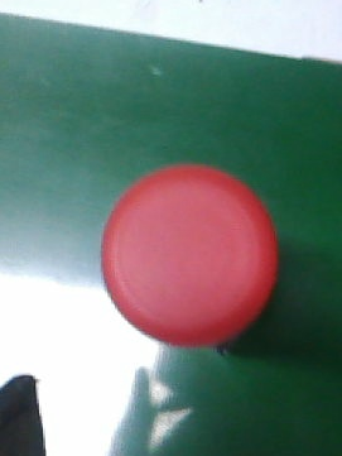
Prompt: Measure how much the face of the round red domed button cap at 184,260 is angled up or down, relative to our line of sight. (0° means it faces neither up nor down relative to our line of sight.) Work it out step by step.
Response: Normal (right, down, forward): (-0.10, -0.20, -0.97)
Result: Up by 9°

